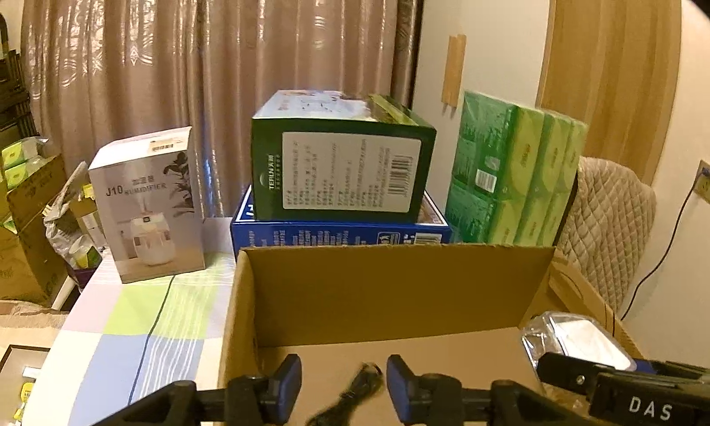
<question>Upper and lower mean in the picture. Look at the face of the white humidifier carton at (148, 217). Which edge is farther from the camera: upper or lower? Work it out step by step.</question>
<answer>Normal (right, down, forward): [0.37, 0.45, -0.81]
Result: lower</answer>
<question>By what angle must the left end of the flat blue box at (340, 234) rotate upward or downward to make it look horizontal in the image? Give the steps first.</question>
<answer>Ends: left (229, 236); right (451, 236)
Result: 0 deg</answer>
